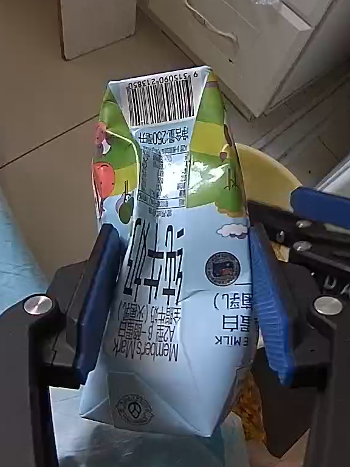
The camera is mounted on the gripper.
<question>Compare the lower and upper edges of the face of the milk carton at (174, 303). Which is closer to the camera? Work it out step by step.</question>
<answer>Normal (right, down, forward): [-0.13, -0.33, -0.94]
Result: the lower edge</answer>
